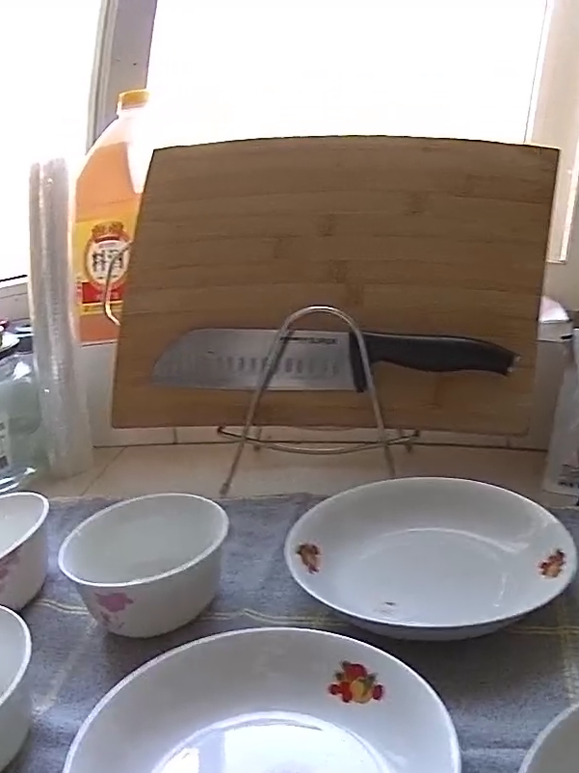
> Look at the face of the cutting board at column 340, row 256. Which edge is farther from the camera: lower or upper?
upper
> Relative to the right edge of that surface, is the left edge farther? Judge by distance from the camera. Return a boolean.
true
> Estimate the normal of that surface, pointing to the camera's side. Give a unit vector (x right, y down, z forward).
(-0.22, -0.10, -0.97)
